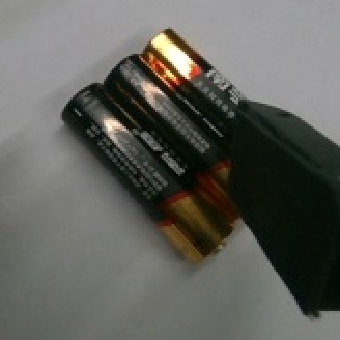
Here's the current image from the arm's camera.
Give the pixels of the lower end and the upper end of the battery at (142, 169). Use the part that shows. (214, 252) and (77, 94)
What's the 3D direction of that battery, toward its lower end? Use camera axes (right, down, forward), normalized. (0.66, 0.76, 0.00)
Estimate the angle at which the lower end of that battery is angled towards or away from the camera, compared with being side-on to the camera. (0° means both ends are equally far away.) 2 degrees towards
